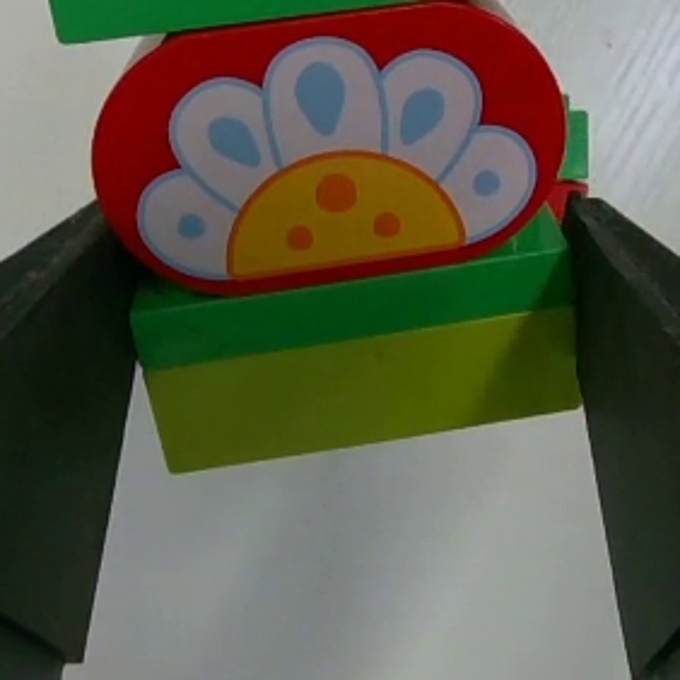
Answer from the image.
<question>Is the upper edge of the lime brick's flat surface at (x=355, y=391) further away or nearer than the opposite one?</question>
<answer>nearer</answer>
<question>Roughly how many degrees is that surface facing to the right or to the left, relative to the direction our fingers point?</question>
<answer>to the right by 7°</answer>
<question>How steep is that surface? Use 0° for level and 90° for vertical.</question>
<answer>23°</answer>
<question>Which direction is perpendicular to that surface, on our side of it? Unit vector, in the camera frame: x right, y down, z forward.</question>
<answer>[0.05, 0.58, -0.81]</answer>
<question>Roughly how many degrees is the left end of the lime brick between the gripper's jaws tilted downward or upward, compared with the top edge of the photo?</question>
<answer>downward by 10°</answer>
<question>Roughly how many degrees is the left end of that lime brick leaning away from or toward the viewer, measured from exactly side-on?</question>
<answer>away from the viewer by 2°</answer>
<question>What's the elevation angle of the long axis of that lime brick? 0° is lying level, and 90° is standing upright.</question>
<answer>6°</answer>
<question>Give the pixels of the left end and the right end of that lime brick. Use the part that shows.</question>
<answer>(x=150, y=431) and (x=582, y=354)</answer>
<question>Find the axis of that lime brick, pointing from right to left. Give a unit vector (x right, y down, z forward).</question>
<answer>[-0.98, 0.16, 0.06]</answer>
